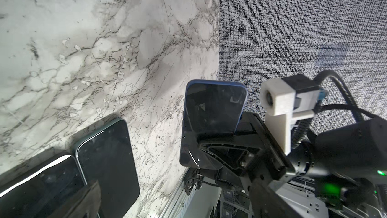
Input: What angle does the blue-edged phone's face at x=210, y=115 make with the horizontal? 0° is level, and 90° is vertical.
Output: 63°
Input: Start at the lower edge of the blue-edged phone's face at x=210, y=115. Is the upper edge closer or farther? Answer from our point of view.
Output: Closer
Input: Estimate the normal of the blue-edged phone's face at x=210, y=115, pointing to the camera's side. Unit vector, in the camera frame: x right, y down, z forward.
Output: (0.04, 0.59, -0.81)
